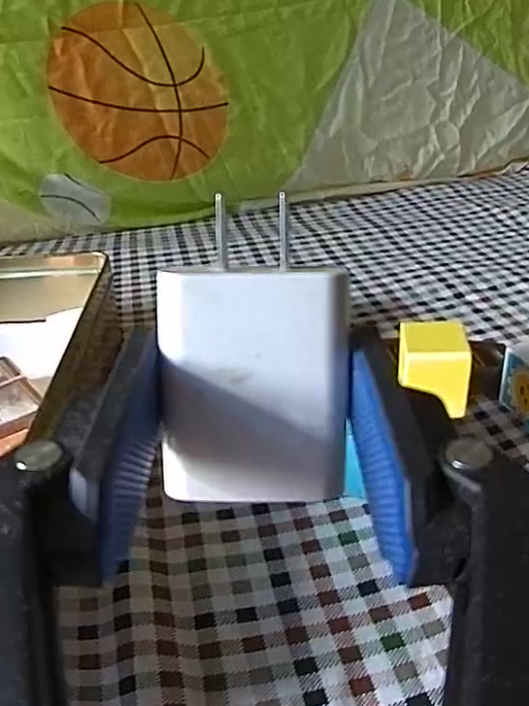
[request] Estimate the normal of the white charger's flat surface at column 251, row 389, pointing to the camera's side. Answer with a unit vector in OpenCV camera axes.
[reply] (-0.02, 0.24, -0.97)
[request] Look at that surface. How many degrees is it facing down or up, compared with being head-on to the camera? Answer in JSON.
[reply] {"direction": "down", "degrees": 17}
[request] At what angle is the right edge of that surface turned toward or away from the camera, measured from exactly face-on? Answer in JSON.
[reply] {"direction": "toward", "degrees": 2}
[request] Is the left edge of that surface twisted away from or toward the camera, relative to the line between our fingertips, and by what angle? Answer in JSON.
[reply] {"direction": "away", "degrees": 3}
